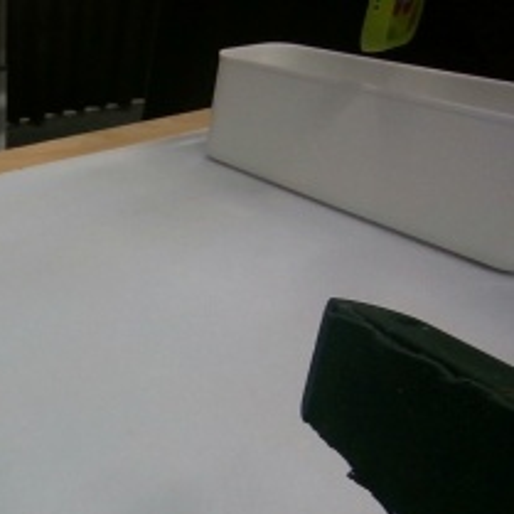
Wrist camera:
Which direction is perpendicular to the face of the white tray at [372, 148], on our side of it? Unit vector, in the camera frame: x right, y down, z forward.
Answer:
x=-0.57, y=0.29, z=-0.77
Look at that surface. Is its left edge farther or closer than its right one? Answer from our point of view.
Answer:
Farther.
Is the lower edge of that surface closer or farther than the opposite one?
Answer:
Farther.
